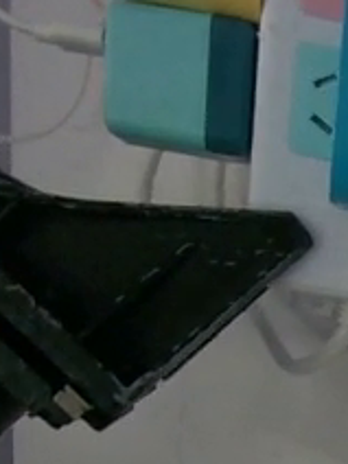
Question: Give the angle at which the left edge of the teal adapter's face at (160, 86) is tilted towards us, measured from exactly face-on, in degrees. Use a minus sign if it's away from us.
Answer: -25

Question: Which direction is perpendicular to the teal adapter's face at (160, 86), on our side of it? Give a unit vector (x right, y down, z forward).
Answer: x=-0.42, y=0.02, z=-0.91

